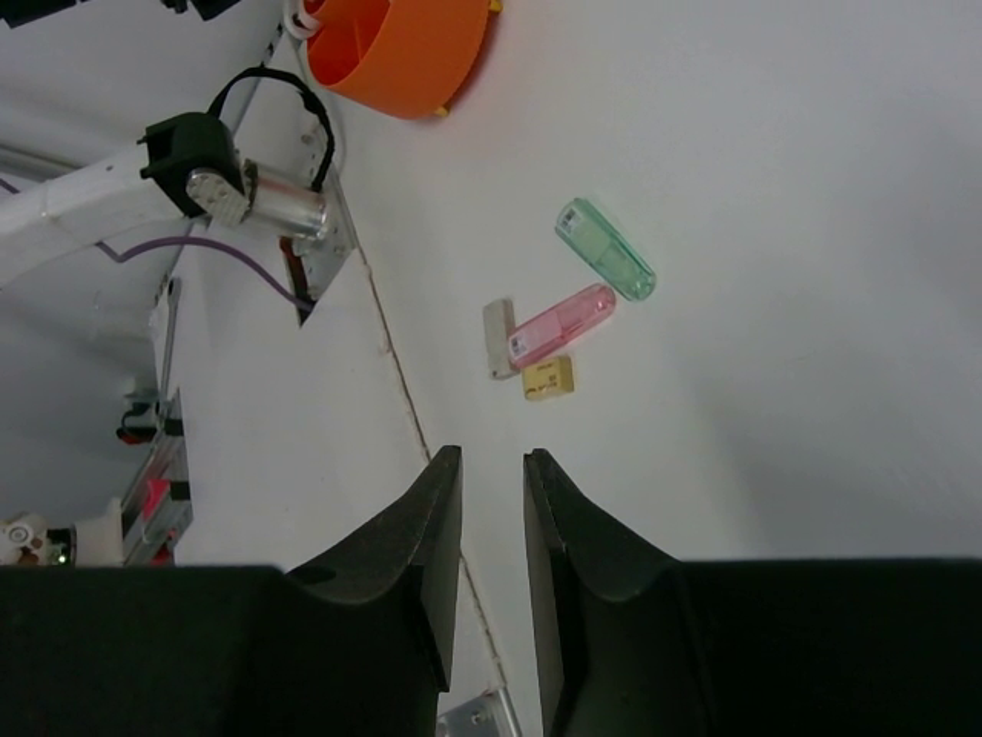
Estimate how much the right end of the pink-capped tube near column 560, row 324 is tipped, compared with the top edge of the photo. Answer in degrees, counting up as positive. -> 31
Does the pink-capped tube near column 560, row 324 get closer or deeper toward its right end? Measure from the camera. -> closer
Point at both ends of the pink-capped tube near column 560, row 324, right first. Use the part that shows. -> column 614, row 292 and column 508, row 356
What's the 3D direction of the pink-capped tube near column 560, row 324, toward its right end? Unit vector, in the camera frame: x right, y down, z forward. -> [0.71, -0.43, -0.55]
